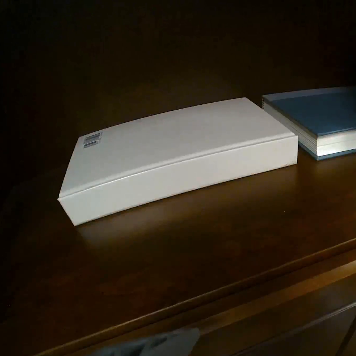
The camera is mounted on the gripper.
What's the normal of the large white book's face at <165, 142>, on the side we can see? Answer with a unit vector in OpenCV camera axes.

(-0.24, -0.84, -0.49)

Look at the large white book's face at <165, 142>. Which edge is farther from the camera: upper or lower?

upper

